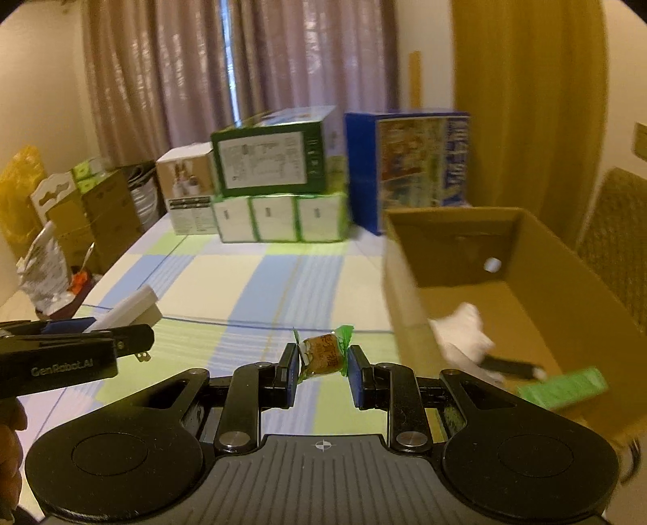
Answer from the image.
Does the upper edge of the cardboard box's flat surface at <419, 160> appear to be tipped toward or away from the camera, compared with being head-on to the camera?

Toward the camera.

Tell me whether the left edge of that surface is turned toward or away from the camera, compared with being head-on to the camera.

Toward the camera.

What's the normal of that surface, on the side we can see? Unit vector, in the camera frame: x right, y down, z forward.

[0.50, 0.44, -0.75]

